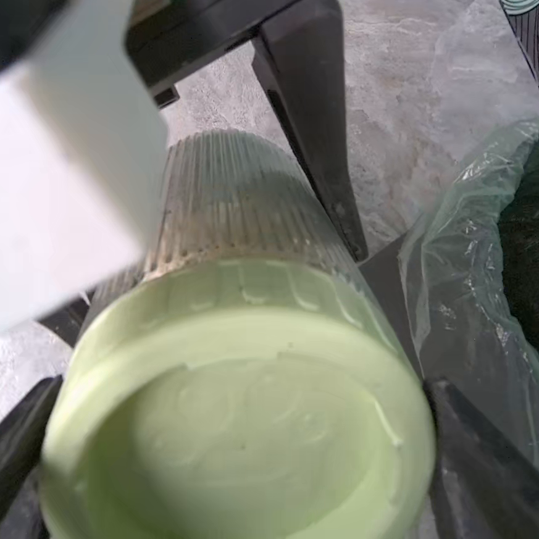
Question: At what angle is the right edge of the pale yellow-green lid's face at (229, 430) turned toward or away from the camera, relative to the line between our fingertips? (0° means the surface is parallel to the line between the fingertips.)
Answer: away by 6 degrees

